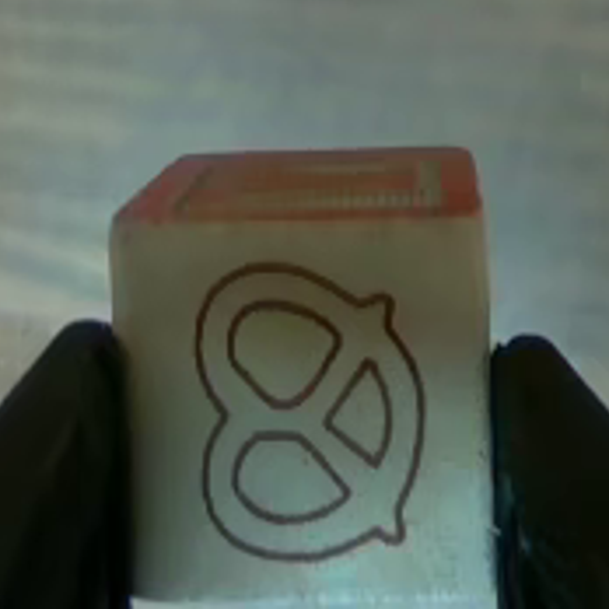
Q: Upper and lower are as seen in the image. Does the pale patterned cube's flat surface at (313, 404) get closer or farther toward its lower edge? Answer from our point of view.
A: farther
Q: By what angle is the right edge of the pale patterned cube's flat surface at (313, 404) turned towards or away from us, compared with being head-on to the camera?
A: 6 degrees towards us
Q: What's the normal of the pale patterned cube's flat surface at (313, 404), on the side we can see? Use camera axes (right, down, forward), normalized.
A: (-0.11, 0.27, -0.96)
